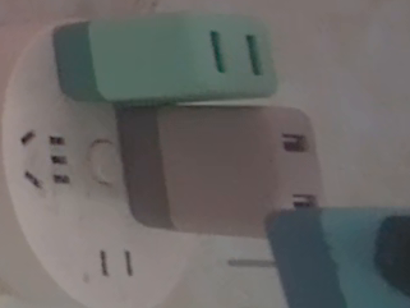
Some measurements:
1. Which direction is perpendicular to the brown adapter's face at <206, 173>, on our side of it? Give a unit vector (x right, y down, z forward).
x=-0.51, y=0.06, z=-0.86
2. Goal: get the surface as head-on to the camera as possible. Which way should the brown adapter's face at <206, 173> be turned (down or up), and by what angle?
Turn it 4 deg up.
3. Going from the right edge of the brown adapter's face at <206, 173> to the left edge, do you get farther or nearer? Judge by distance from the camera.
Farther.
